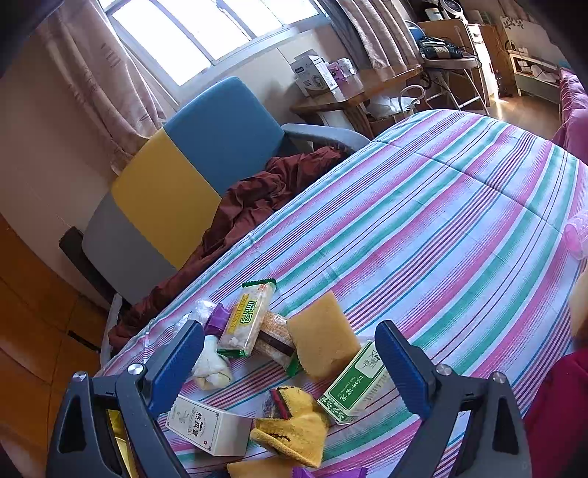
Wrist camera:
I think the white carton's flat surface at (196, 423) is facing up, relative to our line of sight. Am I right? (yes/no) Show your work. Normal (right, down, forward): (-0.49, -0.64, -0.58)
Result: Yes
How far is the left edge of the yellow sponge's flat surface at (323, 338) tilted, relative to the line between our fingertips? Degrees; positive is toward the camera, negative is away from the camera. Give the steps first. Normal (right, down, forward): (-0.22, -0.61, -0.76)
Line between the fingertips: (1.00, 0.00, 0.02)
Result: -14
